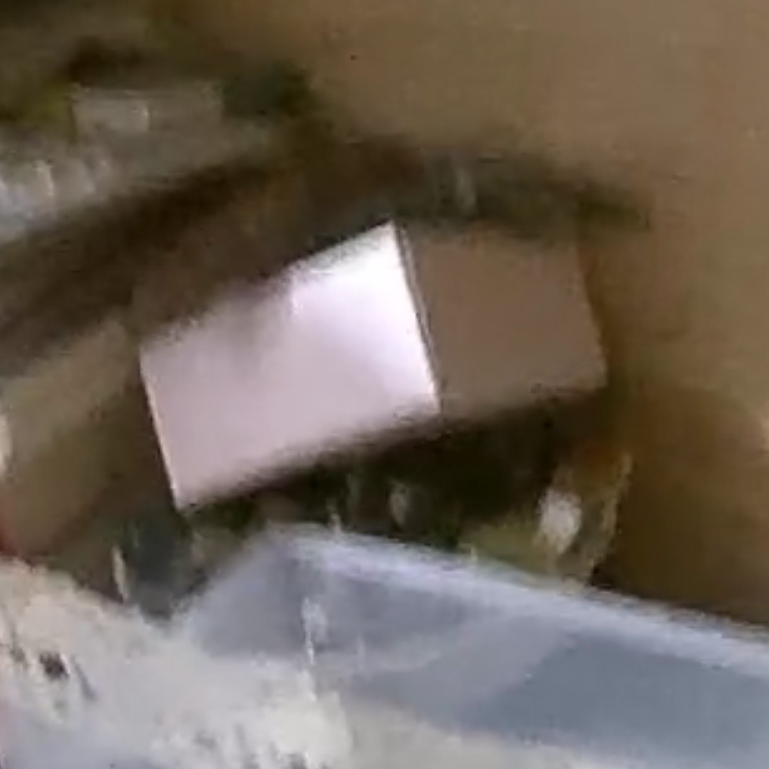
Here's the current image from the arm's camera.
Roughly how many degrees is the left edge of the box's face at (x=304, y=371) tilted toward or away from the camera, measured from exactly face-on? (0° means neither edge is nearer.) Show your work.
Normal (right, down, forward): [-0.55, 0.14, -0.83]
Result: 36° away from the camera.
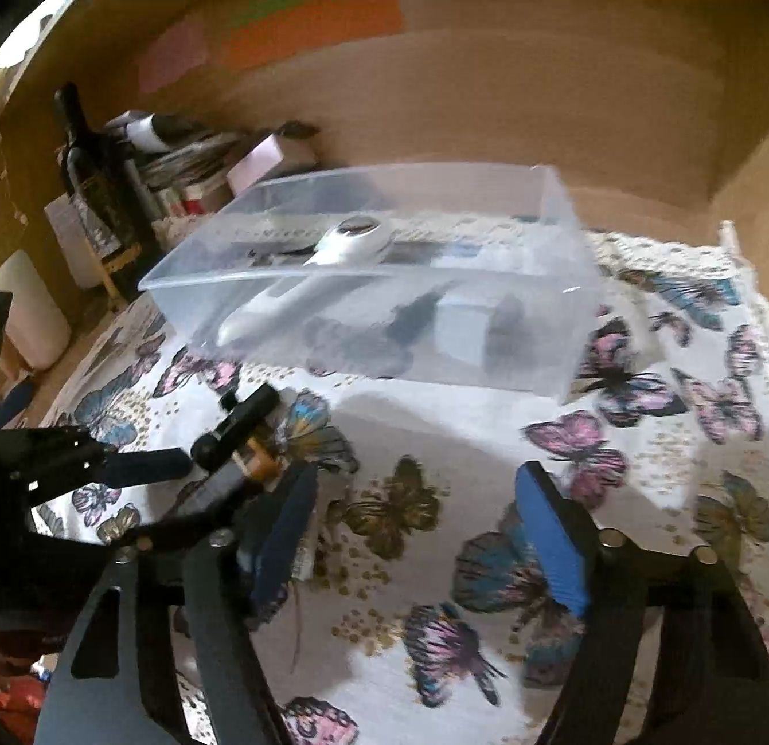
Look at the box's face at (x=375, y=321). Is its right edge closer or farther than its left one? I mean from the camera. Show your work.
Normal (right, down, forward): [-0.25, 0.78, -0.58]
Result: Closer.
